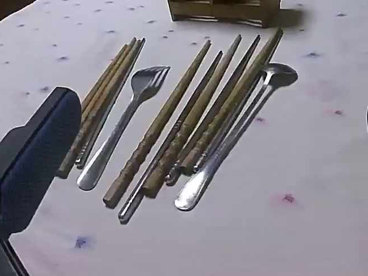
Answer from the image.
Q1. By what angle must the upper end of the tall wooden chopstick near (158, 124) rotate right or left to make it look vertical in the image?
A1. Turn it left by 32°.

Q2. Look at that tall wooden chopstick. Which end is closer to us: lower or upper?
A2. Lower.

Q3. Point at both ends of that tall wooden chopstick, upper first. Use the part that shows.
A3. (210, 41) and (106, 206)

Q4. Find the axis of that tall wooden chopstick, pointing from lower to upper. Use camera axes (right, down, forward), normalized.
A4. [0.34, -0.67, 0.66]

